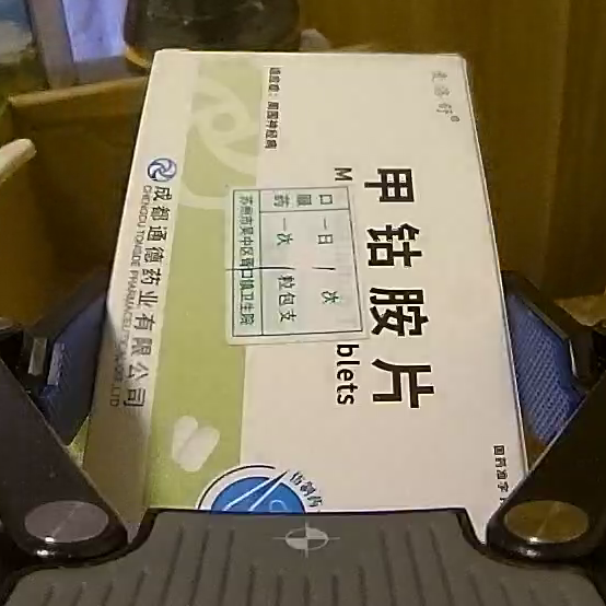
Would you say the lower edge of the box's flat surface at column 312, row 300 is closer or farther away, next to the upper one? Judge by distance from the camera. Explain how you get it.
Normal (right, down, forward): [-0.01, -0.50, -0.86]
Result: closer

